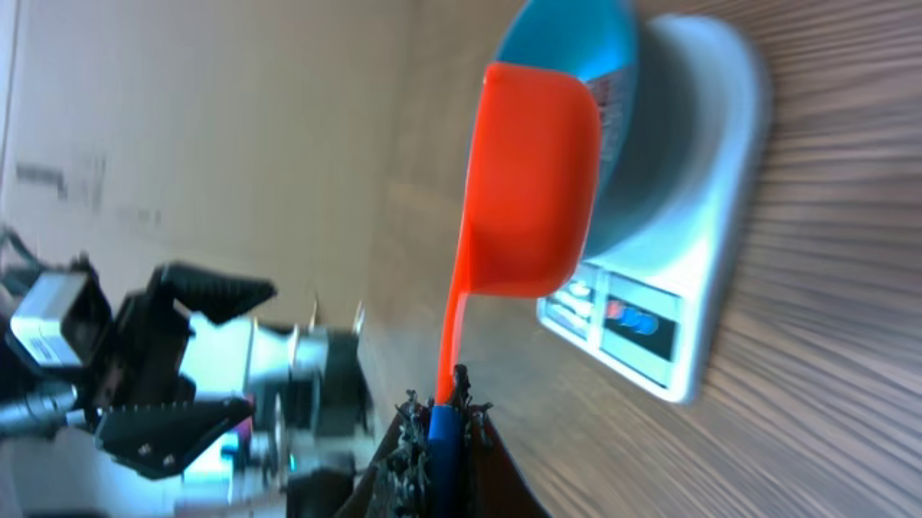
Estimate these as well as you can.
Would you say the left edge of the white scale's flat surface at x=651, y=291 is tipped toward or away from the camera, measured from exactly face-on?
Away from the camera
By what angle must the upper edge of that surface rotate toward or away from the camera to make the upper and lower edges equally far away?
0°
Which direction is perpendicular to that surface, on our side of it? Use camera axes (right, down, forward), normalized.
x=-0.92, y=-0.03, z=-0.38
